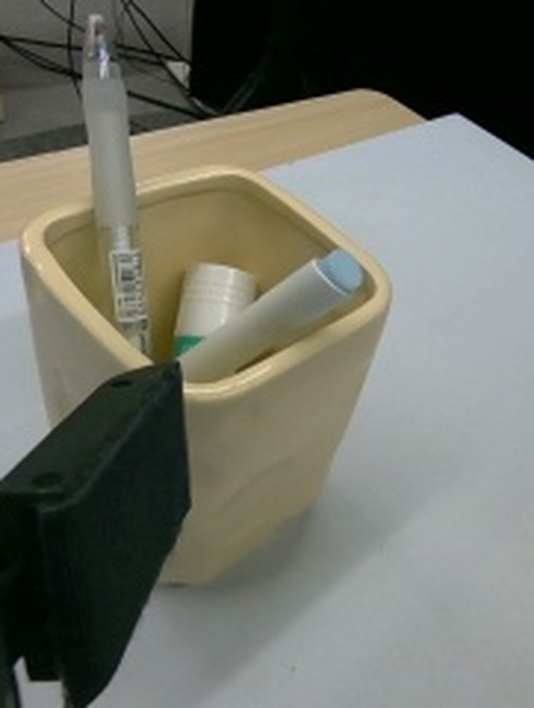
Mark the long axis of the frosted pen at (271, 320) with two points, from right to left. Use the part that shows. (356, 262) and (184, 379)
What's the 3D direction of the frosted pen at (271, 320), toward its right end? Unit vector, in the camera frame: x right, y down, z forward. [0.60, -0.39, -0.70]
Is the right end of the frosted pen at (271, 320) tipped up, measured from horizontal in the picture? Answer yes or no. Yes
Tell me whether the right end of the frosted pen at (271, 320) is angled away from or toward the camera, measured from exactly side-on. Toward
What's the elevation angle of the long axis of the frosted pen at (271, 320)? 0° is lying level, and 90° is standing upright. 58 degrees
